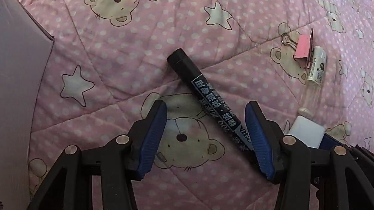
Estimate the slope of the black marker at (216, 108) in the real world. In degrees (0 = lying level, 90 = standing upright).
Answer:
3°
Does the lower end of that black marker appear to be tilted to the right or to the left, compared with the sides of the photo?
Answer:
Right
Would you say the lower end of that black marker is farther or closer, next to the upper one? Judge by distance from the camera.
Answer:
Farther
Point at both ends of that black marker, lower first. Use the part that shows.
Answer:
(260, 162) and (174, 51)
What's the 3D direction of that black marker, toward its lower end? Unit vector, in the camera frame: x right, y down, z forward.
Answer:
x=0.60, y=0.79, z=0.09
